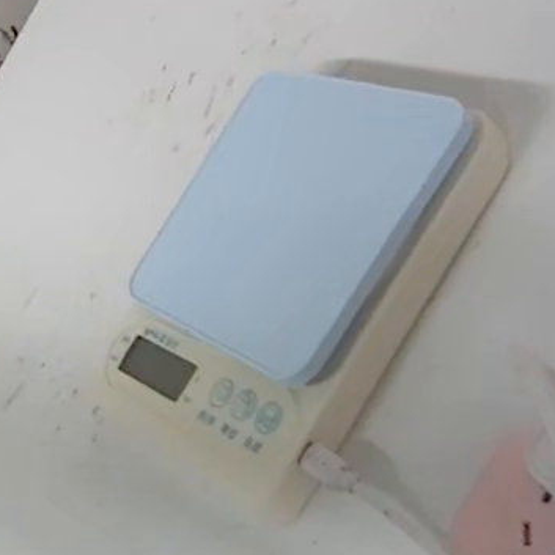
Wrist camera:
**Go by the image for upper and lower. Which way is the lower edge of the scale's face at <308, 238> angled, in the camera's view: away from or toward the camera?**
Toward the camera

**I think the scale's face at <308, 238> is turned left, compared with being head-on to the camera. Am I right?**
Yes

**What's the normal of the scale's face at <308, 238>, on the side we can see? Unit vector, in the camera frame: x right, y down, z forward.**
[-0.55, -0.49, -0.68]

